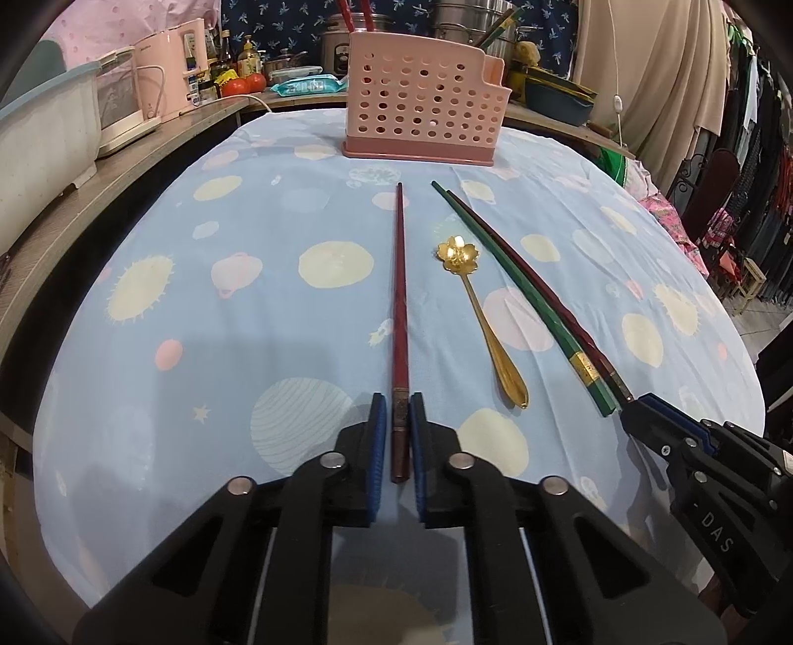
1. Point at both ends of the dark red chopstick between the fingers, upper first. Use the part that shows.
(x=399, y=182) and (x=400, y=483)
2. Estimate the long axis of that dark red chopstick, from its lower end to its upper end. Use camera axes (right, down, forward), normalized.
(0.01, -0.76, 0.64)
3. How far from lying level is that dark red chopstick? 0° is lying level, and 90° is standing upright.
2 degrees
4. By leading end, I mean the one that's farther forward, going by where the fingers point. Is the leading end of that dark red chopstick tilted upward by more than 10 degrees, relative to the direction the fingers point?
Yes
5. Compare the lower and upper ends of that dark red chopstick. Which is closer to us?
The lower end
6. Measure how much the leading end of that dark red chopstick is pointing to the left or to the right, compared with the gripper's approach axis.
0 degrees
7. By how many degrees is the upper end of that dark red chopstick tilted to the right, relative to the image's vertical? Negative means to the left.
0
